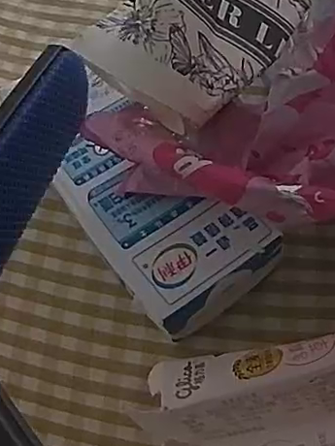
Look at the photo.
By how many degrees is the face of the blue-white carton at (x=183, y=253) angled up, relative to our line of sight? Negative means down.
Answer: 15
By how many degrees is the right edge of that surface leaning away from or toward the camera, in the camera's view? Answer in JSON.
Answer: {"direction": "toward", "degrees": 3}
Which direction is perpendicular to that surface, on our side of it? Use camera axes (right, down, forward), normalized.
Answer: [-0.07, -0.31, -0.95]
